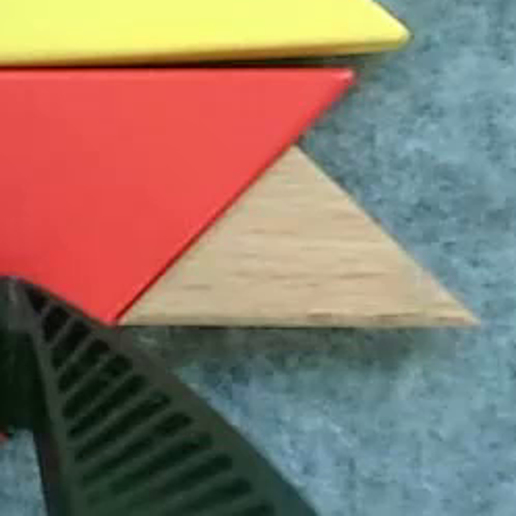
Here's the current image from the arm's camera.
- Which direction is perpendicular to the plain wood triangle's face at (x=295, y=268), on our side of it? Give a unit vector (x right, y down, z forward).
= x=0.14, y=-0.17, z=-0.98
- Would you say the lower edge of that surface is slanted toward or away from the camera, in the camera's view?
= Toward the camera
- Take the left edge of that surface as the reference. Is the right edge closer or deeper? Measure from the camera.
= Deeper
